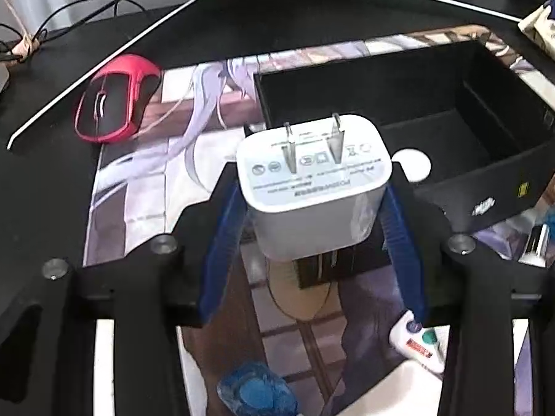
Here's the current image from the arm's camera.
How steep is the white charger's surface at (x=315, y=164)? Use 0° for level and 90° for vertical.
14°
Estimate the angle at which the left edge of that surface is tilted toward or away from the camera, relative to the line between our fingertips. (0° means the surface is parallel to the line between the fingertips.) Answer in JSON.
{"direction": "toward", "degrees": 3}
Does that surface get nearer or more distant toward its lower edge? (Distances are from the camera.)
Nearer
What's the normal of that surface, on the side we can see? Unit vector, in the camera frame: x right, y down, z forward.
x=-0.02, y=-0.35, z=-0.94
